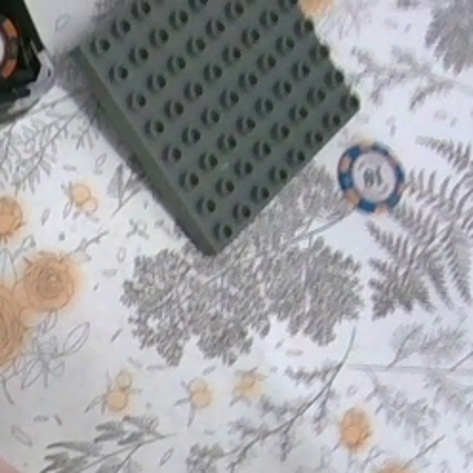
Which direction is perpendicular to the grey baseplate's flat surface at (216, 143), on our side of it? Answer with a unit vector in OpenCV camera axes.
[0.70, -0.19, -0.69]
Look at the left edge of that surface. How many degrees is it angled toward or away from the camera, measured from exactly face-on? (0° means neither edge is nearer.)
Toward by 45°.
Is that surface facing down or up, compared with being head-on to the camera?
Up.
